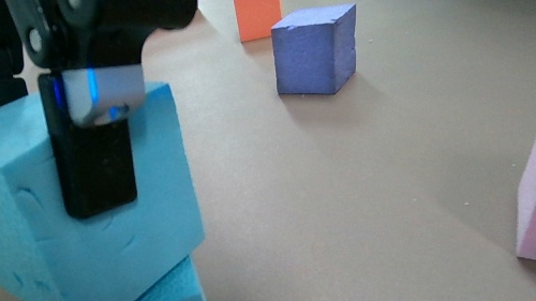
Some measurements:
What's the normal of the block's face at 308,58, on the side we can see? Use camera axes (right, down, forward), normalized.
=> x=-0.40, y=0.54, z=-0.74
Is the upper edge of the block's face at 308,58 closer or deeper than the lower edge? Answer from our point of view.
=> closer
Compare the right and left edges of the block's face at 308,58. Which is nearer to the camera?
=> the right edge
